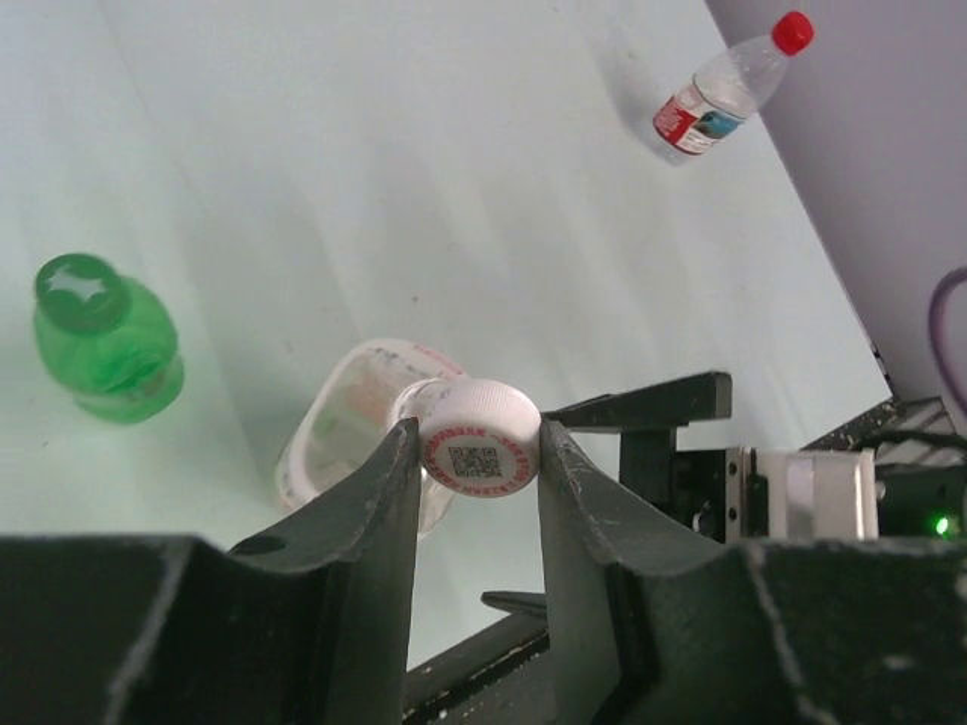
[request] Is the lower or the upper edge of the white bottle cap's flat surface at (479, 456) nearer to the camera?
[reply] upper
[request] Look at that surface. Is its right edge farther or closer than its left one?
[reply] closer
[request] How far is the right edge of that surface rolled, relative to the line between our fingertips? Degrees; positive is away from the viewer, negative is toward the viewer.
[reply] -9
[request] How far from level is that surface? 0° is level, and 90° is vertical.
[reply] 67 degrees
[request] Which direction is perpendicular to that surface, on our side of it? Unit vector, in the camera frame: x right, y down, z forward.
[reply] x=-0.15, y=0.67, z=-0.72
